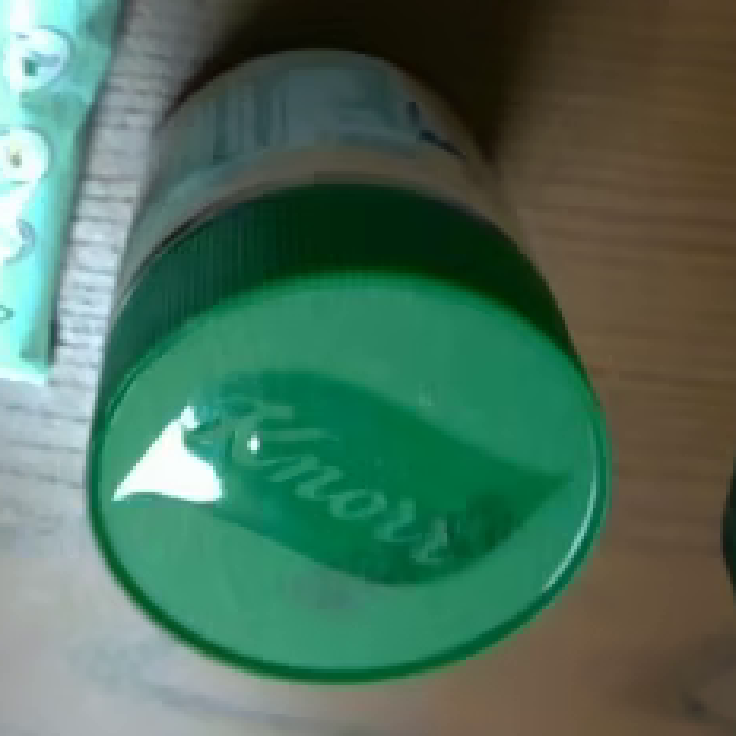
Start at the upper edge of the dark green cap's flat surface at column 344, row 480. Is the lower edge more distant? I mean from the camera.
Yes
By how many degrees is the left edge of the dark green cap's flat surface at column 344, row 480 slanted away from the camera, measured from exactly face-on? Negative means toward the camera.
-6
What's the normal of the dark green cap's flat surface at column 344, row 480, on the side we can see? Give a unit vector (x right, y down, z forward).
x=0.10, y=0.56, z=-0.82
